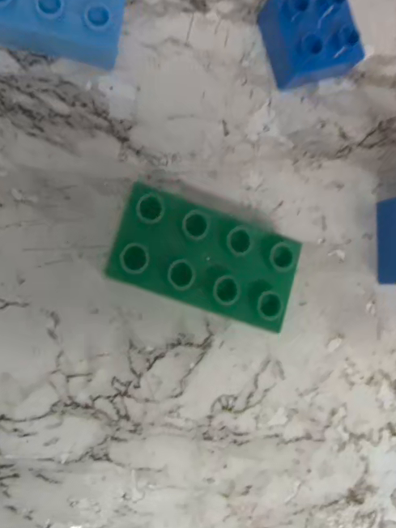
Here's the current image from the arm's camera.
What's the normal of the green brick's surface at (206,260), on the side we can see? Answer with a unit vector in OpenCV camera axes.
[0.19, -0.04, -0.98]
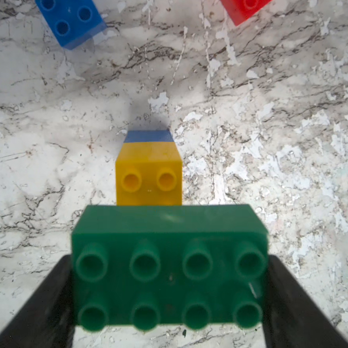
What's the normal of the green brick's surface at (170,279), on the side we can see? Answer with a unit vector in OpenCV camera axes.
[0.04, 0.29, -0.96]
